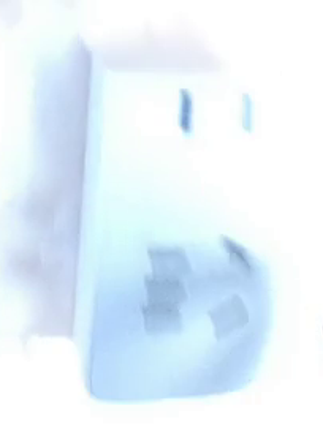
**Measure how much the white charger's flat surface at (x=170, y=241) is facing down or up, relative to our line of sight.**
down by 17 deg

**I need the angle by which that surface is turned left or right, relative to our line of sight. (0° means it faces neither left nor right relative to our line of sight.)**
right by 16 deg

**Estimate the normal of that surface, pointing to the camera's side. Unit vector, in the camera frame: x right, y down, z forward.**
(0.25, 0.24, -0.94)

